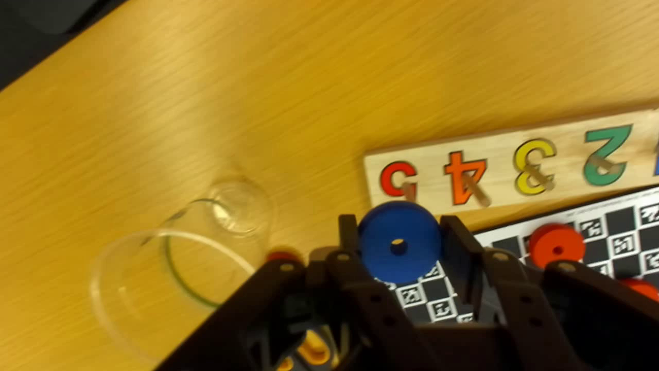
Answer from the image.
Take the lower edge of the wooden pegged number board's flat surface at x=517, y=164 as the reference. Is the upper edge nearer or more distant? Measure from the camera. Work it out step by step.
Normal (right, down, forward): (-0.06, 0.42, -0.90)
Result: nearer
